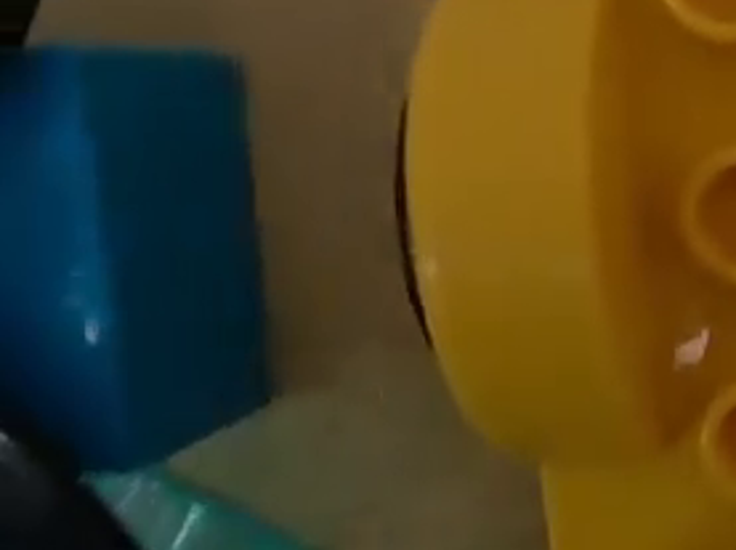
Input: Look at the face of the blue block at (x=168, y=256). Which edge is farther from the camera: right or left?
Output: right
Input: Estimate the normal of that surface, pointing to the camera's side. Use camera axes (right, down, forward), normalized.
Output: x=0.89, y=-0.03, z=-0.45
